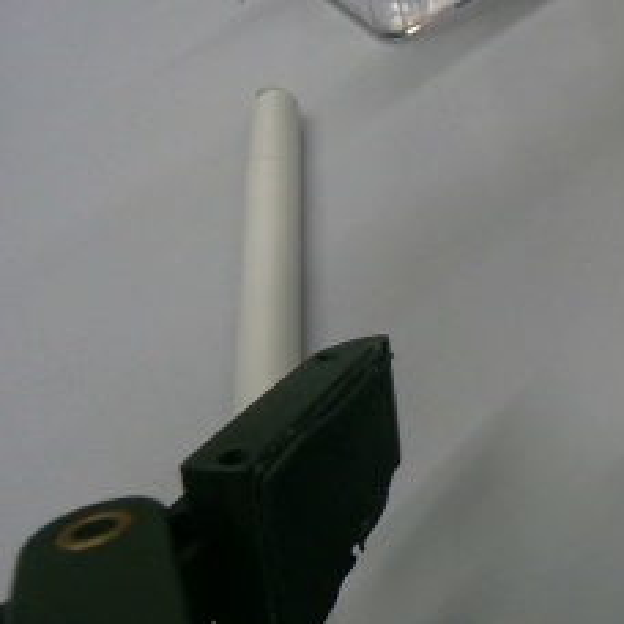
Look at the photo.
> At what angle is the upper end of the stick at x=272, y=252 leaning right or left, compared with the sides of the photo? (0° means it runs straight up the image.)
Right by 3 degrees
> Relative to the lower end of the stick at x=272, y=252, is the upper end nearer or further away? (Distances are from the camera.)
Further away
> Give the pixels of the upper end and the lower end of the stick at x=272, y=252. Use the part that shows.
x=280, y=88 and x=265, y=408
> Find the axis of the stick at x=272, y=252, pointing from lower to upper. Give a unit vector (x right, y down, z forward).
(0.01, -0.87, 0.49)
